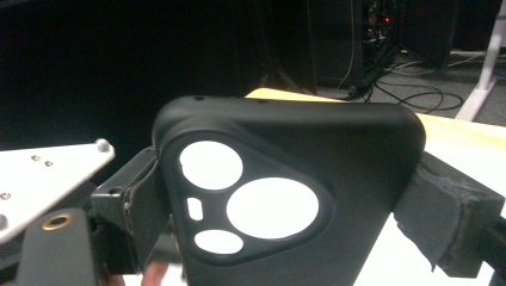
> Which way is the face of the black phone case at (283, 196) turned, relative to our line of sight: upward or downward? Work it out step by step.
Normal (right, down, forward): (0.01, 0.45, -0.89)
Result: Downward
